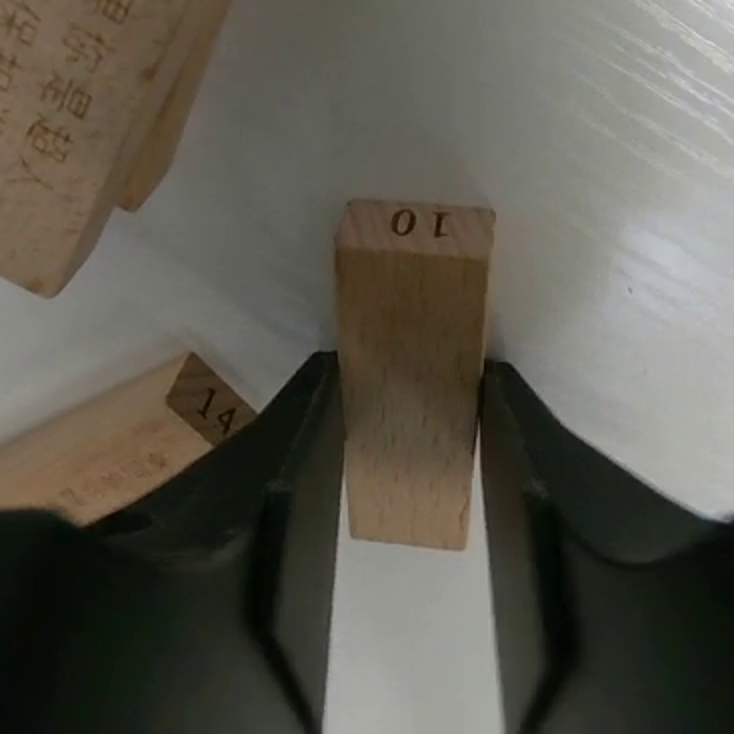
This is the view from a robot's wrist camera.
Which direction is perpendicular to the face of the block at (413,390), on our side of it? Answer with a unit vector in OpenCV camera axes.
(-0.16, 0.66, -0.73)
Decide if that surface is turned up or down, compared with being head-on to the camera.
down
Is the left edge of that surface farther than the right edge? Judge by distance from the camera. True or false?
true
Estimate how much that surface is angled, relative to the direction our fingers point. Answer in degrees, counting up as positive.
15
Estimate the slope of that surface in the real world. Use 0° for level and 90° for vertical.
2 deg
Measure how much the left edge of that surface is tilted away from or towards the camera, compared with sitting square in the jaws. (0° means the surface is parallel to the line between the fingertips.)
away by 6 deg
